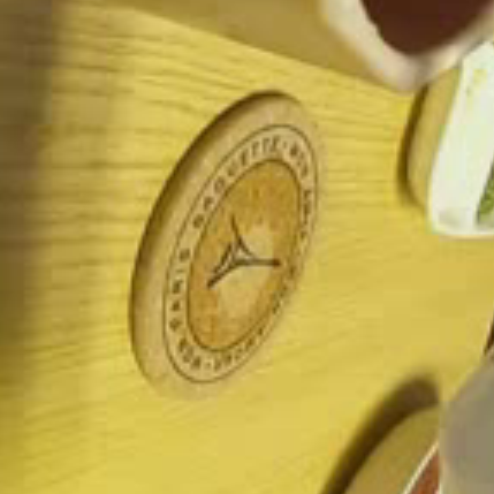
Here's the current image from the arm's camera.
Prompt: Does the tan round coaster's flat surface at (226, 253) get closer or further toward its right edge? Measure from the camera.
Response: Further

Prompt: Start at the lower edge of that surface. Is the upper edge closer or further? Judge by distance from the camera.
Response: Closer

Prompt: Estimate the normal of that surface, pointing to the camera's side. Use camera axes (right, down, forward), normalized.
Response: x=0.85, y=0.29, z=-0.45

